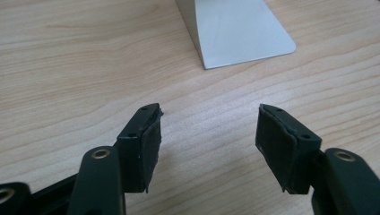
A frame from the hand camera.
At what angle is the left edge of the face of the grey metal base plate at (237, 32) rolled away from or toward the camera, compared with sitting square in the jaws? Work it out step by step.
Normal (right, down, forward): [0.04, -0.49, -0.87]
Line between the fingertips: [1.00, 0.00, 0.00]
Result: 2 degrees toward
